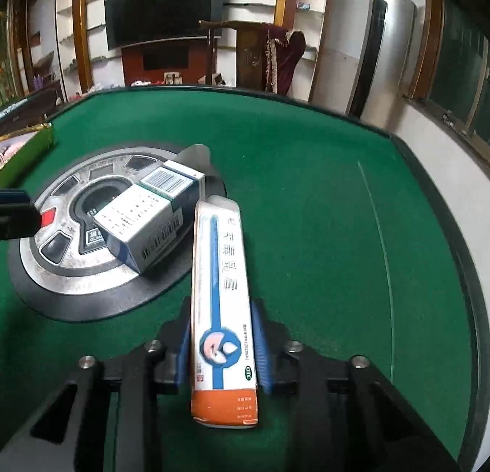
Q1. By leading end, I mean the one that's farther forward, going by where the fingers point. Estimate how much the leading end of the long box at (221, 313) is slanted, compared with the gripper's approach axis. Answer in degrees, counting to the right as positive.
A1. -2

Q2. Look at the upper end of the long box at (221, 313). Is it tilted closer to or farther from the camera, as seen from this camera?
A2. farther

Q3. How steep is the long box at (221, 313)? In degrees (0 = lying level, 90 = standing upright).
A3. 5 deg

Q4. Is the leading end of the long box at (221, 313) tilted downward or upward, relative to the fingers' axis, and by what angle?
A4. up by 34 deg

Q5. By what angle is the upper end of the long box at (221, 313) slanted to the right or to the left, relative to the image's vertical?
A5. left by 1 deg

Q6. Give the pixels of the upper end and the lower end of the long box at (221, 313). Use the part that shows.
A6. (219, 195) and (225, 429)

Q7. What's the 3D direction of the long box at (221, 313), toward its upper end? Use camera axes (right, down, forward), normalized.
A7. [-0.09, -0.72, 0.69]

